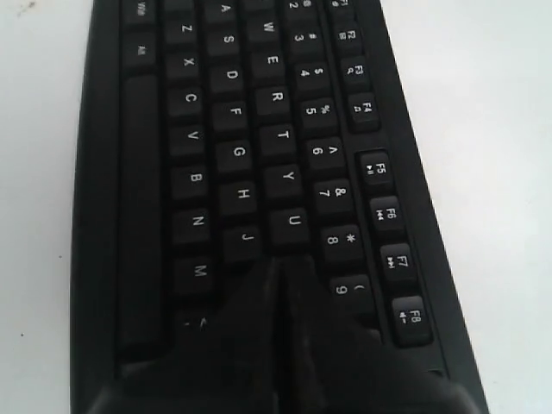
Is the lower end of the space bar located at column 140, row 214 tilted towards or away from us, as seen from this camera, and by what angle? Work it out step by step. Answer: Ends: lower column 139, row 358; upper column 139, row 74
Axis, upper to lower (right, down, forward): [0.12, 0.94, -0.32]
Result: 21° towards us.
